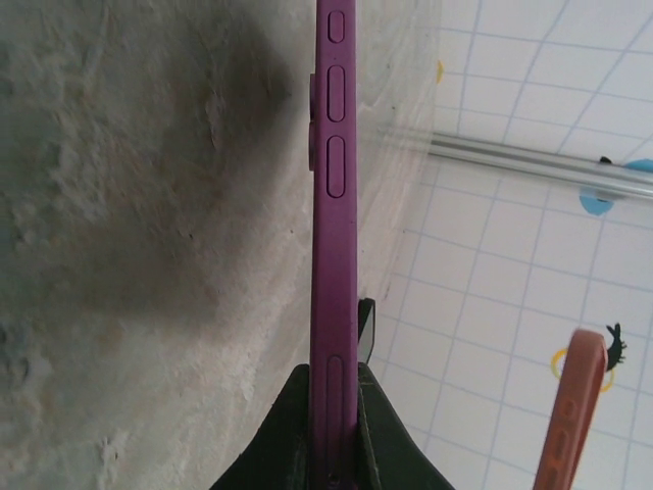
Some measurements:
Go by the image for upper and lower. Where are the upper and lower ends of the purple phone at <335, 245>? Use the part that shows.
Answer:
<334, 0> and <335, 489>
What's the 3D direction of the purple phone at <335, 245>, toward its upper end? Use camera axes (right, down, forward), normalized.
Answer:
x=0.00, y=-0.98, z=0.18
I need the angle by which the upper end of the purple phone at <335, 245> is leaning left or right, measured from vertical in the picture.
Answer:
0°
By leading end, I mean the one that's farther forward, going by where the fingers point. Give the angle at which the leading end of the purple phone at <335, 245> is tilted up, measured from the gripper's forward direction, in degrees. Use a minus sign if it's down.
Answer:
53
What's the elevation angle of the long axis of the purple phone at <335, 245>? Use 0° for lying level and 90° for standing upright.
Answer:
17°
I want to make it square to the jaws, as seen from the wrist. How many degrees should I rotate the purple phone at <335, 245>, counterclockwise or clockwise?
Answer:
turn it counterclockwise by 1°
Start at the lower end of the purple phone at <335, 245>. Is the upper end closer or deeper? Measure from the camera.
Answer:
deeper
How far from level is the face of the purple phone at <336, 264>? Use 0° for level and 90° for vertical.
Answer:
69°
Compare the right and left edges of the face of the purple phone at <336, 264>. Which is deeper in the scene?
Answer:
the right edge
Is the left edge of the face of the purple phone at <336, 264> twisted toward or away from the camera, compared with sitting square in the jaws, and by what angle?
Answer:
toward the camera by 8°
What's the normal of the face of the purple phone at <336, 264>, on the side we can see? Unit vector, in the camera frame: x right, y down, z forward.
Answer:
x=0.13, y=-0.18, z=-0.98
